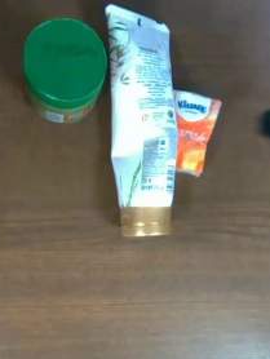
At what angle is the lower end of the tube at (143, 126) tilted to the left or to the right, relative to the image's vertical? 2° right
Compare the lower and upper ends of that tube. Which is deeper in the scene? upper
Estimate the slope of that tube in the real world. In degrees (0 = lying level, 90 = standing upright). 4°
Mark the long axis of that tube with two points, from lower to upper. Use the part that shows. (146, 235) and (139, 3)
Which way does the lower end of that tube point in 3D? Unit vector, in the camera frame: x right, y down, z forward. [0.03, 0.99, -0.15]
